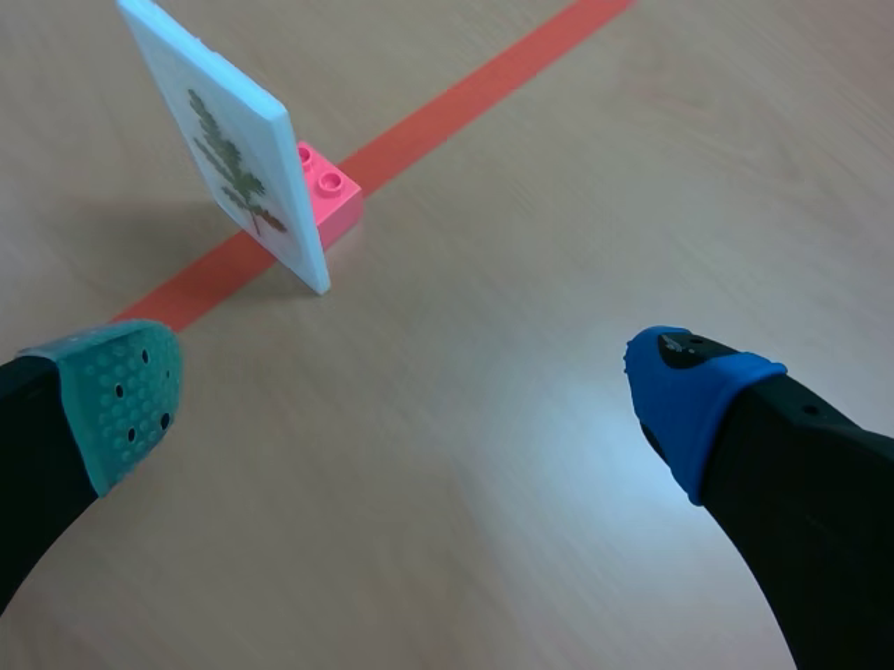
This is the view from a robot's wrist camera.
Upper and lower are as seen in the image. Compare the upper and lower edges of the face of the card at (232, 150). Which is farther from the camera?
Lower

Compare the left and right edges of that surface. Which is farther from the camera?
Left

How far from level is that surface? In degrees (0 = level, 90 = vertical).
88°

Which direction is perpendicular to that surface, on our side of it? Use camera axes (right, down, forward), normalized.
[-0.63, 0.70, -0.34]

